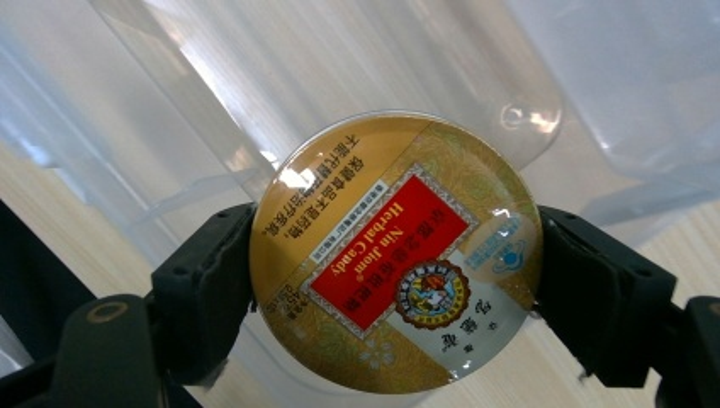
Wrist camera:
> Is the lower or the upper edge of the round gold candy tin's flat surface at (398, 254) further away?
Lower
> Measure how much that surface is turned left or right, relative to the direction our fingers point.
1° left
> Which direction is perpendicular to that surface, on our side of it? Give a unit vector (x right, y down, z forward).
(-0.01, 0.14, -0.99)
